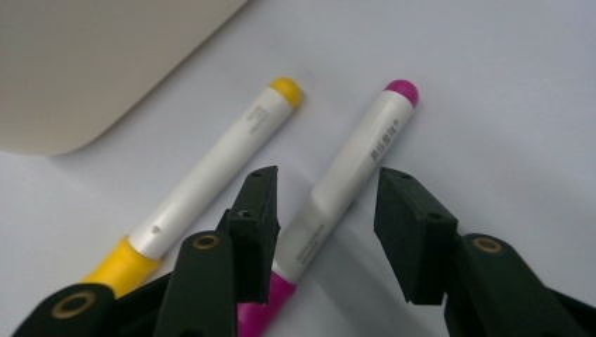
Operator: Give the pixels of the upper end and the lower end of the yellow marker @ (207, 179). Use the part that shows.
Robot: (293, 81) and (103, 297)
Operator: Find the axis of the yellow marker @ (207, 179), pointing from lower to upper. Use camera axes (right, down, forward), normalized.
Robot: (0.63, -0.76, 0.17)
